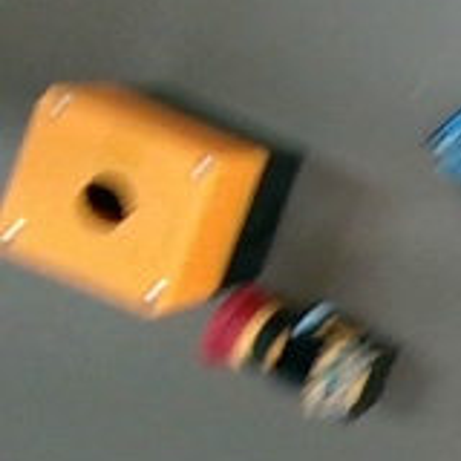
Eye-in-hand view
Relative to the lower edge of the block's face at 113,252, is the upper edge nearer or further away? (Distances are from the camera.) Nearer
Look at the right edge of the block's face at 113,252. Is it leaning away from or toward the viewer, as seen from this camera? Toward
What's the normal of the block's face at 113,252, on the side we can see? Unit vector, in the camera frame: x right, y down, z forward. (-0.54, 0.14, -0.83)
